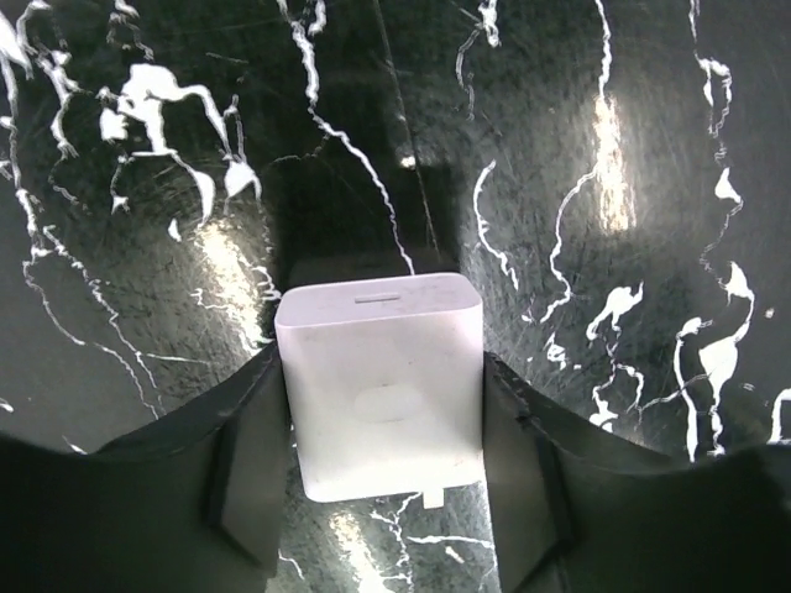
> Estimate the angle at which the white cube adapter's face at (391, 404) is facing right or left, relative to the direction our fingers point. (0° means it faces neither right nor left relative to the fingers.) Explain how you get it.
Normal (right, down, forward): (0.06, 0.32, -0.95)
Fingers: (0.01, -0.76, 0.66)
Result: 4° right
